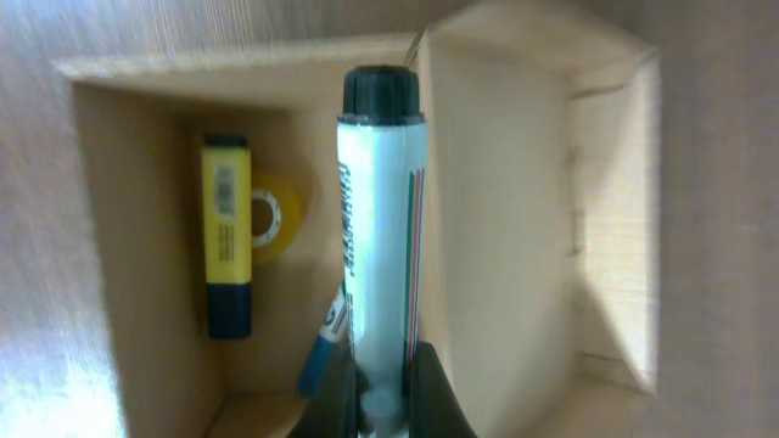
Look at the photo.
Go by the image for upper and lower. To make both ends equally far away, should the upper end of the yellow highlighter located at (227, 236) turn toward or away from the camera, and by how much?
Turn it 11 degrees away from the camera
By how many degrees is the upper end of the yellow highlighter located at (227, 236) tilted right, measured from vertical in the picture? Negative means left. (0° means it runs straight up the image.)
-1
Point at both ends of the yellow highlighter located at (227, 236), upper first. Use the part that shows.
(225, 135) and (229, 339)
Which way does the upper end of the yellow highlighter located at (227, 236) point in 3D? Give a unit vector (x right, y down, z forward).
(0.04, -0.99, -0.14)
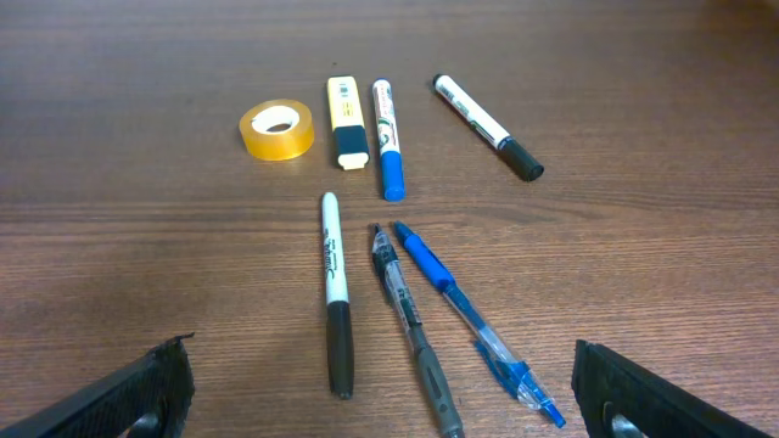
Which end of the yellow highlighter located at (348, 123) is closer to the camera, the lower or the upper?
Lower
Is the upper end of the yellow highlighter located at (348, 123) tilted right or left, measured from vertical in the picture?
Left
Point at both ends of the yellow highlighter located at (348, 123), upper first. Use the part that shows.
(340, 76) and (356, 169)
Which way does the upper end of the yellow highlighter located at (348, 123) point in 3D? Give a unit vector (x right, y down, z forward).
(-0.17, -0.76, 0.63)
